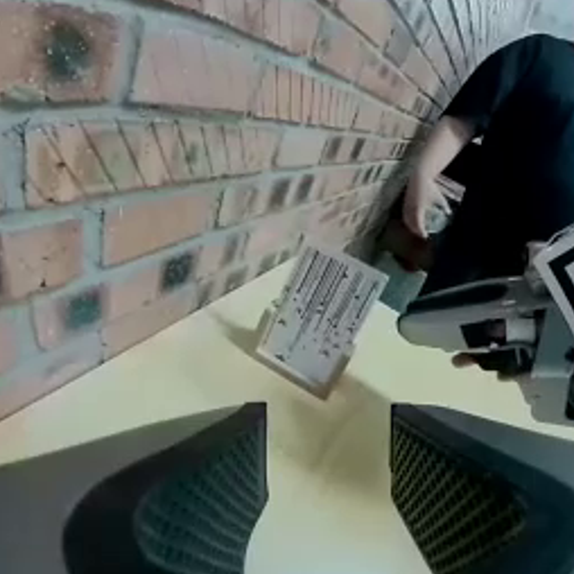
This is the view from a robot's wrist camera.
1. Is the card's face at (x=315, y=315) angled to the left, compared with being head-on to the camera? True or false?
true
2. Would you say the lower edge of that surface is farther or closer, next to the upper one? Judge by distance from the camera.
farther
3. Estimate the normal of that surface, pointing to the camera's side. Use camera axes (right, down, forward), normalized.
[-0.28, 0.20, -0.94]
